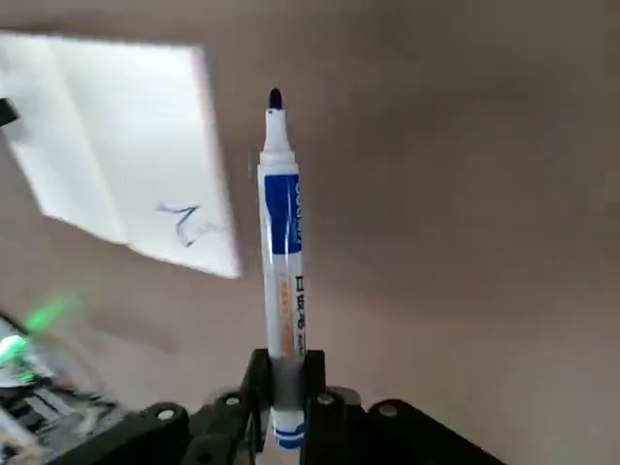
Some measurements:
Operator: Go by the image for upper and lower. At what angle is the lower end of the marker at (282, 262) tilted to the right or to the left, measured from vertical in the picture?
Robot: 2 deg right
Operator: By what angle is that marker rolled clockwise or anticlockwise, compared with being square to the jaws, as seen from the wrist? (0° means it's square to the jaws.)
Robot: 1 deg anticlockwise
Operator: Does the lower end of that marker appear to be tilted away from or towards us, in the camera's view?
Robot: away
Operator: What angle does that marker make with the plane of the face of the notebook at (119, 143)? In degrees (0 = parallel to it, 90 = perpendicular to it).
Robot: 24 deg
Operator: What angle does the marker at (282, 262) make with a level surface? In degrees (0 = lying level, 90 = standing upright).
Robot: 24 deg
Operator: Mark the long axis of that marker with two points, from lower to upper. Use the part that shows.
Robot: (289, 448) and (276, 88)
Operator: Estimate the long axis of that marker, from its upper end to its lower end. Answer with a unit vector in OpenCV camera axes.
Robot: [0.02, 0.98, 0.17]
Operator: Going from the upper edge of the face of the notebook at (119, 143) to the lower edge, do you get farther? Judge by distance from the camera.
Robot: yes
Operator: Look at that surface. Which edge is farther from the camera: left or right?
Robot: left
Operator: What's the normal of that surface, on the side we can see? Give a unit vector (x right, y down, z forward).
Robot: [-0.42, 0.54, -0.73]
